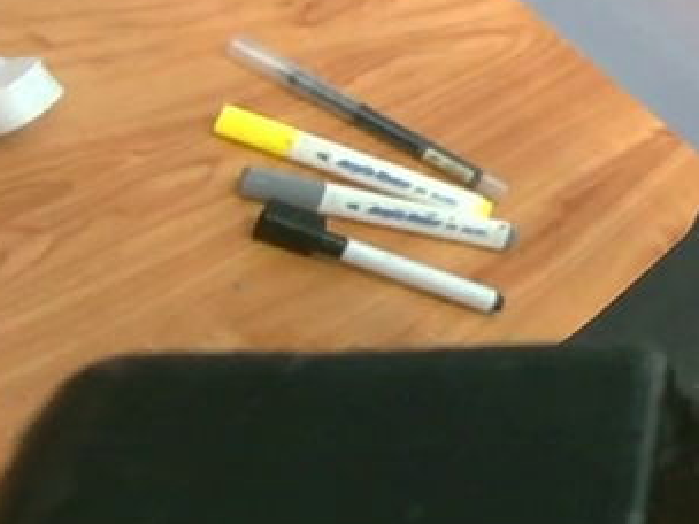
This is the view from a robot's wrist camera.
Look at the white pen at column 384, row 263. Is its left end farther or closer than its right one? Closer.
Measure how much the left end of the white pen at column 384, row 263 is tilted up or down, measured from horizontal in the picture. Up by 20 degrees.
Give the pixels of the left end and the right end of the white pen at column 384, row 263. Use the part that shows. column 258, row 217 and column 502, row 306
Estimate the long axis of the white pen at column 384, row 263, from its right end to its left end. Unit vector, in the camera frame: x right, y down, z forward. x=-0.90, y=-0.38, z=-0.23
